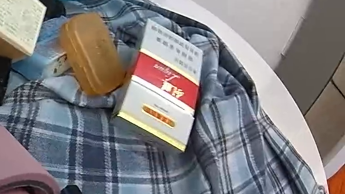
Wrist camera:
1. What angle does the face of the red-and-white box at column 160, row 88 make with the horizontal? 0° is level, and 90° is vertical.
24 deg
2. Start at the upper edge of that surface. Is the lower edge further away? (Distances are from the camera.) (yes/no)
no
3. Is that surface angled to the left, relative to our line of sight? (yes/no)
no
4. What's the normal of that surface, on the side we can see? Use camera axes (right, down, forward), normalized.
x=0.50, y=-0.37, z=-0.78
